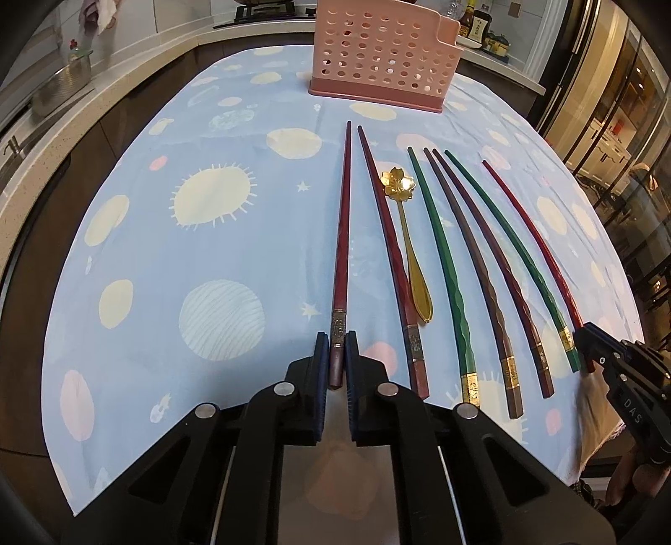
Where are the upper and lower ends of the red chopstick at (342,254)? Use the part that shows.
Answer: (349,120) and (334,389)
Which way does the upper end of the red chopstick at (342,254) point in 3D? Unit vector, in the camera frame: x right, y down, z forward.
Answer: x=0.06, y=-0.87, z=0.49
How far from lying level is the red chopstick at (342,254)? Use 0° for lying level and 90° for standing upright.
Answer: 0°.
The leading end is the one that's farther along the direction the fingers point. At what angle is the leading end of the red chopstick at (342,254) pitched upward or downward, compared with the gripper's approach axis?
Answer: Upward by 45°.
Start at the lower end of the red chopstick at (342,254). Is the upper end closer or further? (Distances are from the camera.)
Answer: Further.
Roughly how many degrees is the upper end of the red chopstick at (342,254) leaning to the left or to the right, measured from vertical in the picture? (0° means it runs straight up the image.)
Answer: To the right by 3°.
